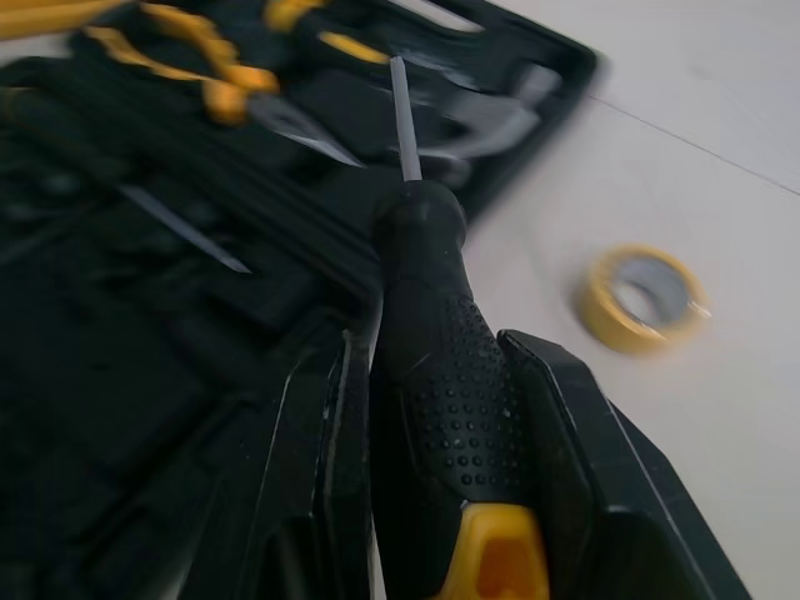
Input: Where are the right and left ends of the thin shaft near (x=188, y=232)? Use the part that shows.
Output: (x=248, y=275) and (x=121, y=184)
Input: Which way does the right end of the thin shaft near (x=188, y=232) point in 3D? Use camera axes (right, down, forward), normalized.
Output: [0.81, 0.53, -0.26]
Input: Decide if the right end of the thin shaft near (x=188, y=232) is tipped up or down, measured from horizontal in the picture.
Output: down
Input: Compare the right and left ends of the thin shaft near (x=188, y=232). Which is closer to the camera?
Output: right
